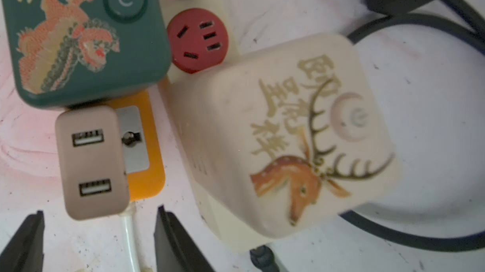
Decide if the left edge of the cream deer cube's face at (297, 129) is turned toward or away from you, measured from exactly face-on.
Toward
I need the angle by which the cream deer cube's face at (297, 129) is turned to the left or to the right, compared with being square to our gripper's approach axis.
Right by 1°
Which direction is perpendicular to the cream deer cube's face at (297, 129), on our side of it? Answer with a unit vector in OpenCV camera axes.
(0.48, 0.10, -0.87)
